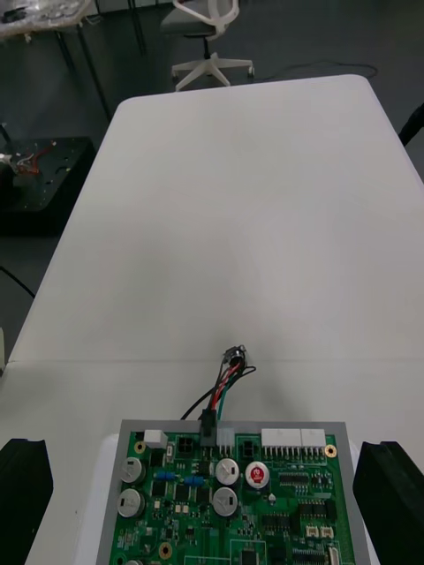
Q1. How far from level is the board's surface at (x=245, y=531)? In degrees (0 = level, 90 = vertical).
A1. 4°

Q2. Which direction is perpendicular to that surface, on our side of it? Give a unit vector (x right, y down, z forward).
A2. [-0.12, -0.56, -0.82]

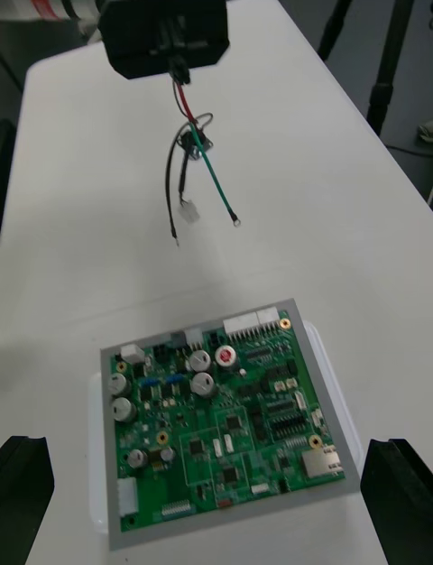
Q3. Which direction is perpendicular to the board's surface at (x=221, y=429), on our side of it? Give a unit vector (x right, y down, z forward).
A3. [-0.17, -0.46, -0.87]

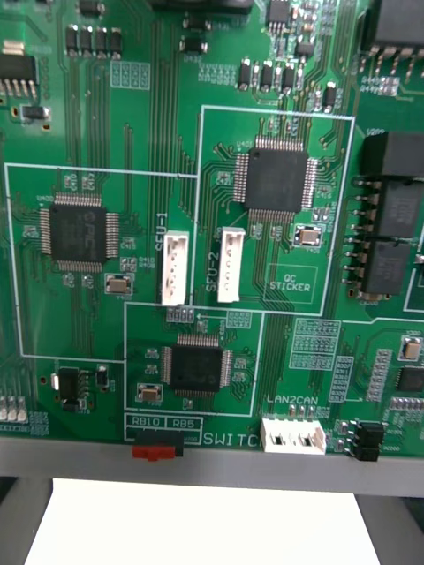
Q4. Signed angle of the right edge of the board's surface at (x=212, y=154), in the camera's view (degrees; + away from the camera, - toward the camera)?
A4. 1

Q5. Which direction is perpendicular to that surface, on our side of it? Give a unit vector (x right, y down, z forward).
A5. [0.02, 0.28, -0.96]

